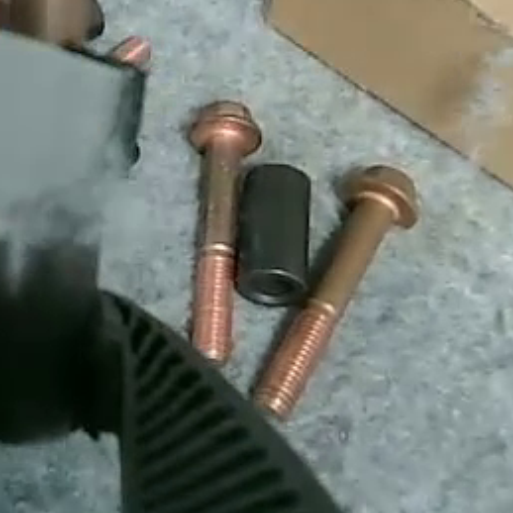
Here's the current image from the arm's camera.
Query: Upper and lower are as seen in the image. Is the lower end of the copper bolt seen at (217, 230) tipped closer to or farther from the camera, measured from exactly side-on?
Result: Closer.
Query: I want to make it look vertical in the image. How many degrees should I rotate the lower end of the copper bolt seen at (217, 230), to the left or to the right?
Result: Turn it right by 4 degrees.
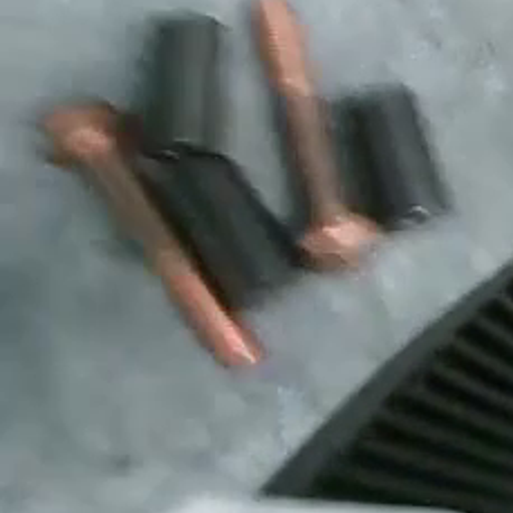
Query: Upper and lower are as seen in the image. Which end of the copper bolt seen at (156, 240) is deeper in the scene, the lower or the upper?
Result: Upper.
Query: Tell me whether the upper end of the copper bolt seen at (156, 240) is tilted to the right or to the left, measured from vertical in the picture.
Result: Left.
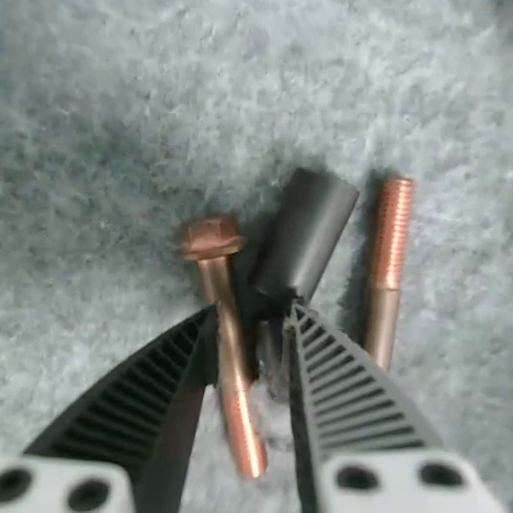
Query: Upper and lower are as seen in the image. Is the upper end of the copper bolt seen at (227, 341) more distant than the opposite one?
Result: No.
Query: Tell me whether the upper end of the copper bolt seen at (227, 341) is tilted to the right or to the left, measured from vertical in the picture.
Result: Left.
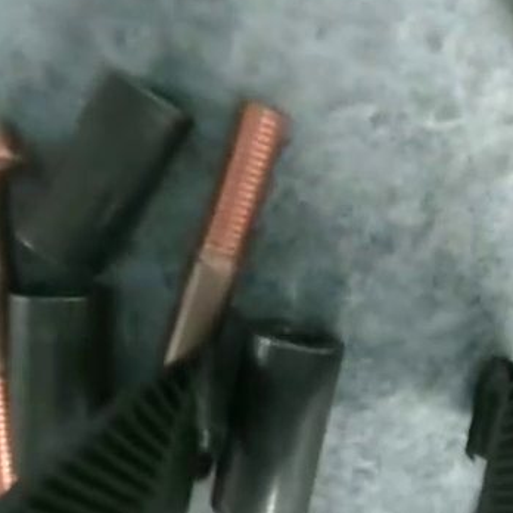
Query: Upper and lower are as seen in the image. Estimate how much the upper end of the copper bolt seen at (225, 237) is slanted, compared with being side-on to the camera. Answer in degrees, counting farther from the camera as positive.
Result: -5
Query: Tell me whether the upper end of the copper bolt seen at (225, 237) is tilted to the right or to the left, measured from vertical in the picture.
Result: Right.
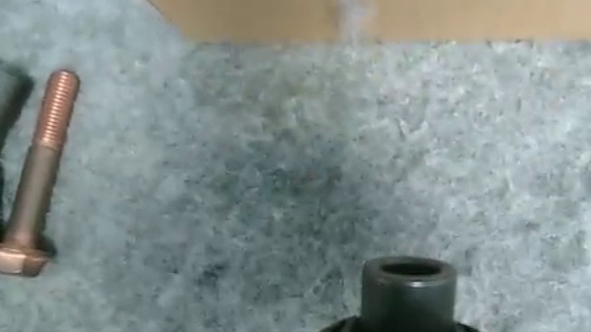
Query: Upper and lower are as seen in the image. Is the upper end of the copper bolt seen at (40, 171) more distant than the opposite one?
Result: Yes.
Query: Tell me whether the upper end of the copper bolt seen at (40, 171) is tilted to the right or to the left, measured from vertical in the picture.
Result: Right.
